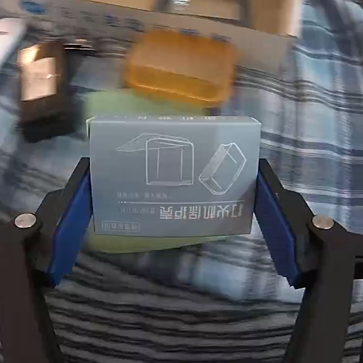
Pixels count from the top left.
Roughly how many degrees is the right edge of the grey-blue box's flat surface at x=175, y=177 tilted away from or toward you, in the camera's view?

away by 3 degrees

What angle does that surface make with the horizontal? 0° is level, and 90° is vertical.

34 degrees

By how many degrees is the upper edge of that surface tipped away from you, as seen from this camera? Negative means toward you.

-18

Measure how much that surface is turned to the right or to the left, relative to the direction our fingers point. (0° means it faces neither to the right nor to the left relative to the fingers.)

right by 2 degrees

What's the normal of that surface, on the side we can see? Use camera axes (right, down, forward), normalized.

(0.07, 0.32, -0.95)

